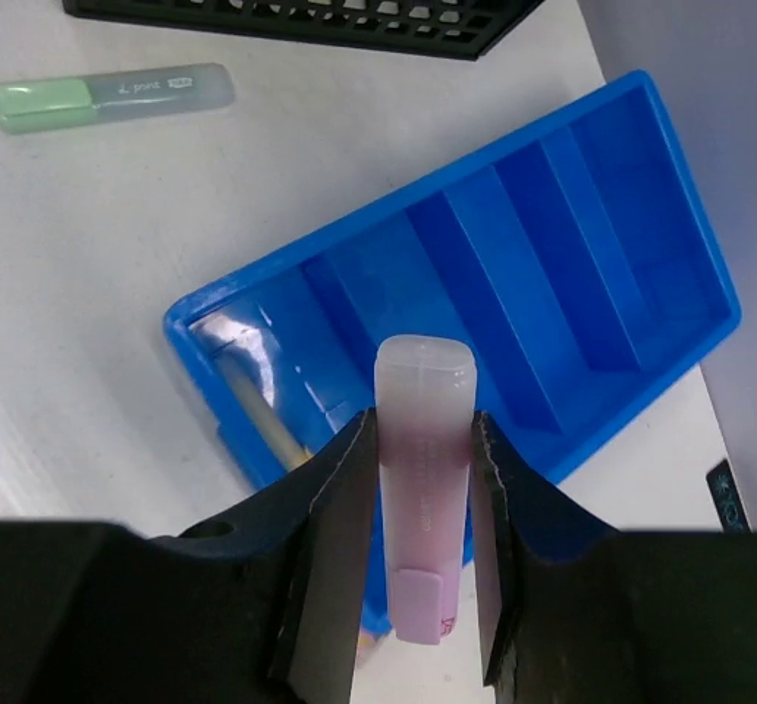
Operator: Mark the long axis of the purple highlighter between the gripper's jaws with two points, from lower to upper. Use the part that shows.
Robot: x=425, y=643 and x=423, y=336
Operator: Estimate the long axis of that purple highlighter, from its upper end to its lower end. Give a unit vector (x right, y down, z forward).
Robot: x=0.04, y=0.87, z=0.50
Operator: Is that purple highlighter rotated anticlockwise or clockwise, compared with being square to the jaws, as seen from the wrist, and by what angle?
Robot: 1° clockwise
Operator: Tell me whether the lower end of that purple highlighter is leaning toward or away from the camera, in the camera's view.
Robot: away
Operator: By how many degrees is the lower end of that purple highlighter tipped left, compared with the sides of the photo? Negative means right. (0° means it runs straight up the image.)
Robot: 0
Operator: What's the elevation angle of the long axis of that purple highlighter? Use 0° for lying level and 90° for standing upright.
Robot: 27°
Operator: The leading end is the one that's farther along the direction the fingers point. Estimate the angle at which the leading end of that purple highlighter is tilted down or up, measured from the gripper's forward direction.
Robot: 70° up
